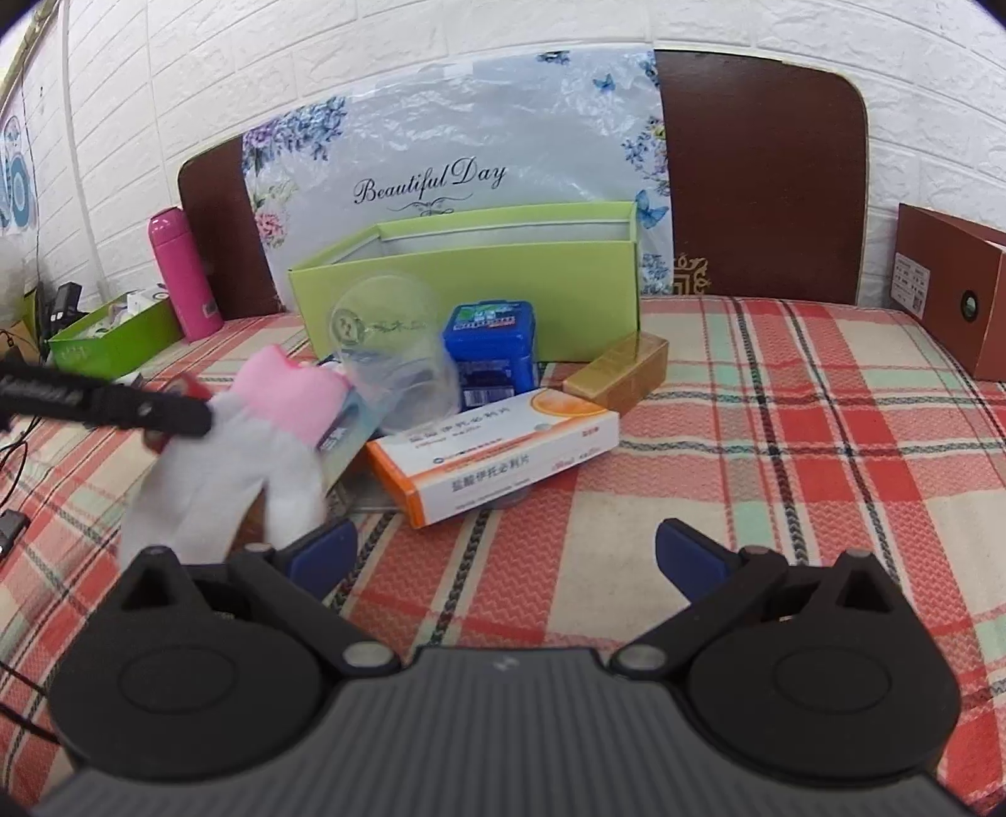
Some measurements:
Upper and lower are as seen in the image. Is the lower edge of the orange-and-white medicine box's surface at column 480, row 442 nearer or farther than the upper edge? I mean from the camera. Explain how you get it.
Normal (right, down, forward): (-0.10, -0.90, -0.42)
Result: Nearer.

